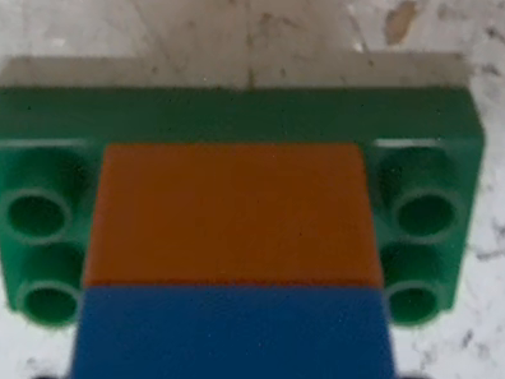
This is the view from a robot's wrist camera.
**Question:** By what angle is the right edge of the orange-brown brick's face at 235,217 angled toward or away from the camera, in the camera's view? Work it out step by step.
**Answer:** Normal (right, down, forward): [-0.01, -0.65, -0.76]
Result: 2° toward.

